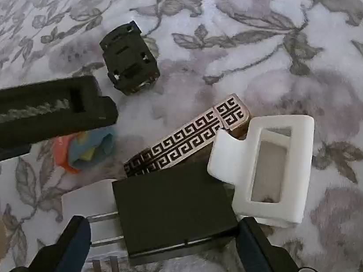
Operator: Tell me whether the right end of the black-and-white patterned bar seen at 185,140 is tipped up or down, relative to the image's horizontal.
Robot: up
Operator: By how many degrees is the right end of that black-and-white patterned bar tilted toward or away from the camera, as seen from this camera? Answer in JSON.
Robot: {"direction": "toward", "degrees": 5}
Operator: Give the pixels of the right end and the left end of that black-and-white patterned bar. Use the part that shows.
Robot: 245,104 and 126,175
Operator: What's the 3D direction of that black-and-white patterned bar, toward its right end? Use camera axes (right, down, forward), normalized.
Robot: x=0.85, y=-0.51, z=-0.08
